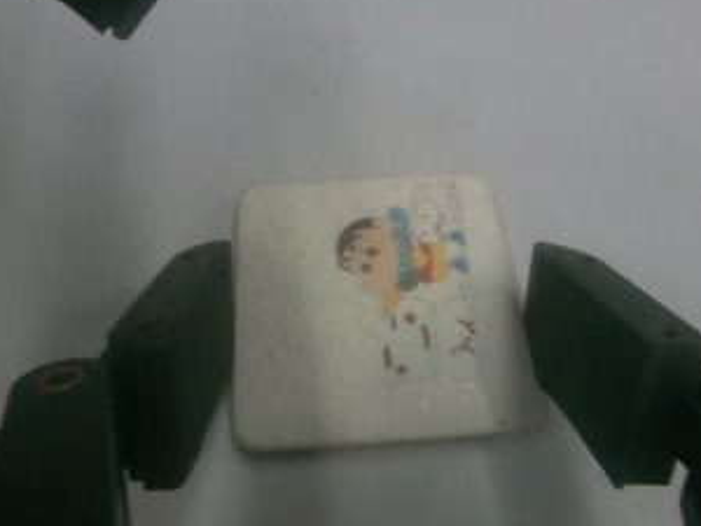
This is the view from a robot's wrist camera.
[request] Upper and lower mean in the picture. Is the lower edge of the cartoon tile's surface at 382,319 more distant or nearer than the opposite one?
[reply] Nearer.
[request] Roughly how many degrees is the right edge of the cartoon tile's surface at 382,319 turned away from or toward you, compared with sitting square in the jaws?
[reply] 0°.
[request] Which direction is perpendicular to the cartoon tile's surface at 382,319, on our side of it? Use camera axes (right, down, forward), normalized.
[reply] x=0.03, y=-0.35, z=-0.94
